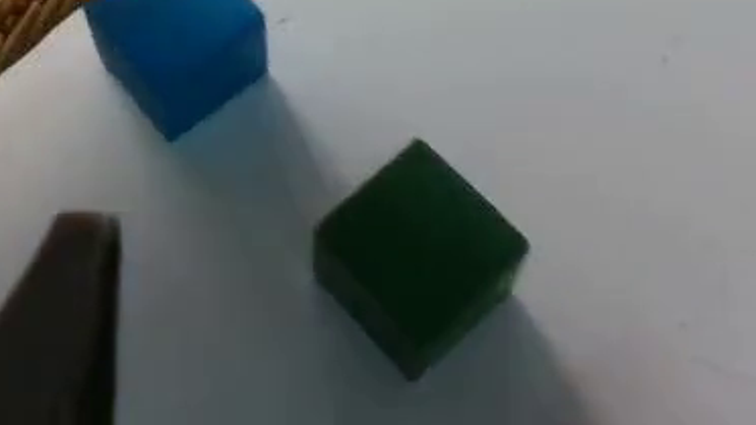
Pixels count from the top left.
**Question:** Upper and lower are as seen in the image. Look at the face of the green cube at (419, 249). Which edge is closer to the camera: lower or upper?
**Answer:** the lower edge

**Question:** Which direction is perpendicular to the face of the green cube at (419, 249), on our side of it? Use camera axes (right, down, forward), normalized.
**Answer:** x=0.07, y=-0.32, z=-0.94

